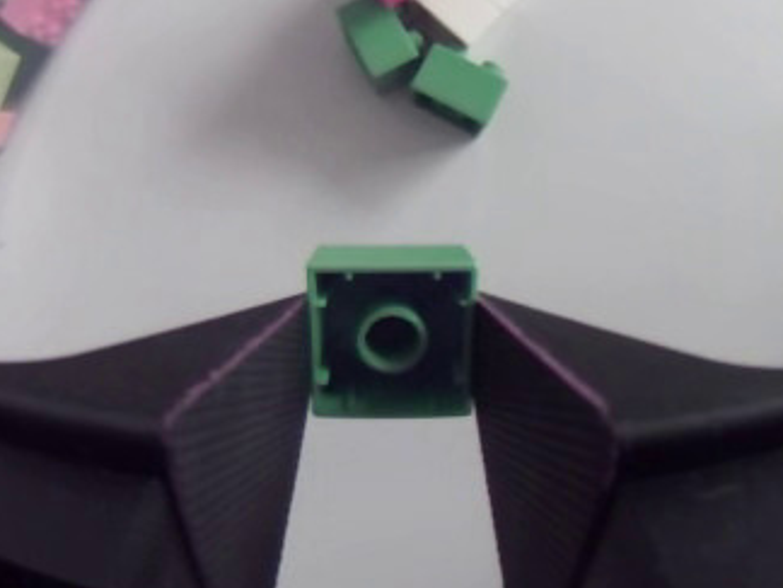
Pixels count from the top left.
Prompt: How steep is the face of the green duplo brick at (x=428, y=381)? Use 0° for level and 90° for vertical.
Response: 11°

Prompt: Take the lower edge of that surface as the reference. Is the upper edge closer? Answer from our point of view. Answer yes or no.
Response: Yes

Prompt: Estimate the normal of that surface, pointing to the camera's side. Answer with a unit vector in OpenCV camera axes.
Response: (-0.03, 0.32, -0.95)

